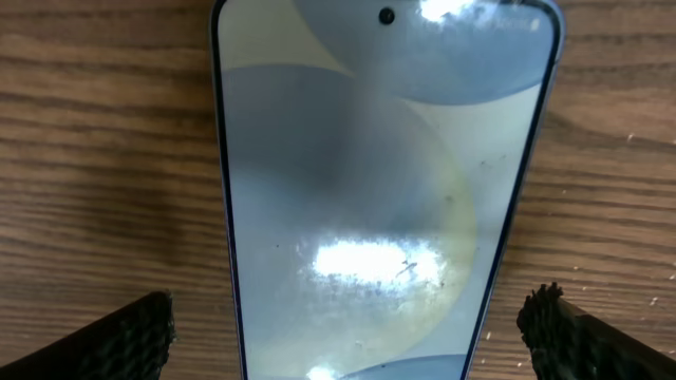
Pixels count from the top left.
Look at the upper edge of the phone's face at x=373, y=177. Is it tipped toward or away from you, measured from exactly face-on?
toward

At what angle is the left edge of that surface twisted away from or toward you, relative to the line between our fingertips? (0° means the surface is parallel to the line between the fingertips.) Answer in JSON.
{"direction": "away", "degrees": 1}

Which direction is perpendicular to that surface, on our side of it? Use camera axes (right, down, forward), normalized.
(-0.02, 0.40, -0.92)

